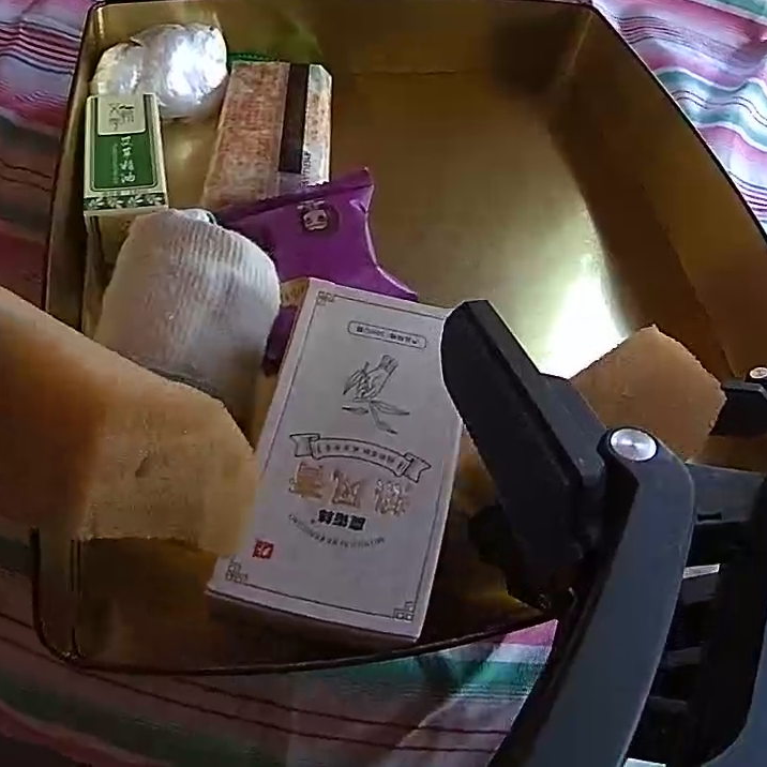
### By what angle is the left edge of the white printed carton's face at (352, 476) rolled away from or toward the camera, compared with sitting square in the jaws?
1° away

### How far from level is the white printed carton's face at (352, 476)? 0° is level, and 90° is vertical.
3°

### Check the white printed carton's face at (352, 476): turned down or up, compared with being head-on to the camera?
up

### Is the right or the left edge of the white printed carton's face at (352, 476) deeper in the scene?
right

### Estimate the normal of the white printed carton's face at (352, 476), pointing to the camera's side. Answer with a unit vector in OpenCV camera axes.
[0.19, -0.45, -0.87]

